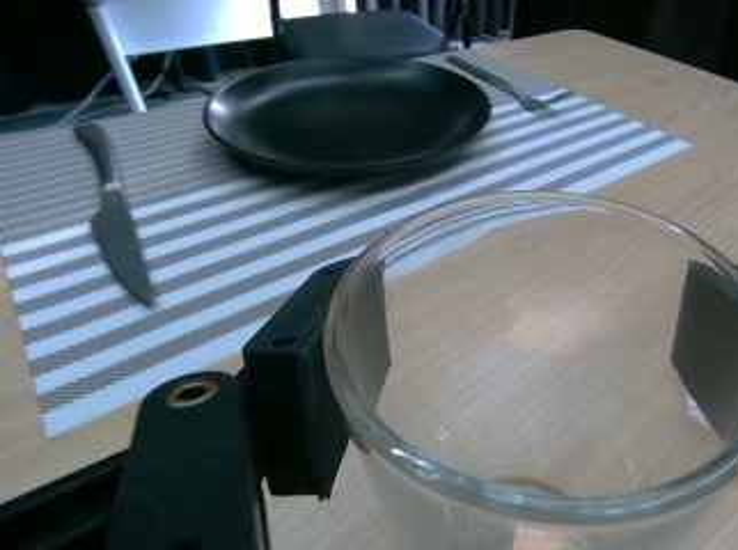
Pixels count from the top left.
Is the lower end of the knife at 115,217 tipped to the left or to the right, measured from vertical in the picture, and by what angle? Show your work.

Ends: lower 133,306; upper 96,122
Result: Right by 11°

